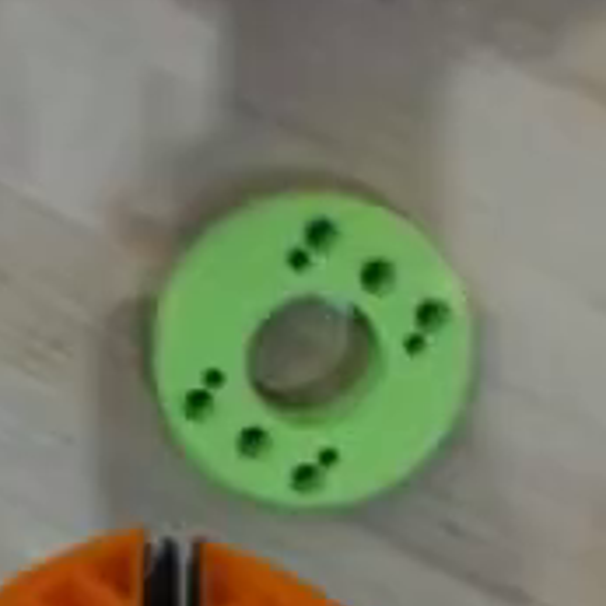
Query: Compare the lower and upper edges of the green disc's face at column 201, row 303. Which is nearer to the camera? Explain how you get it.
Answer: Normal (right, down, forward): [0.11, 0.21, -0.97]
Result: The upper edge.
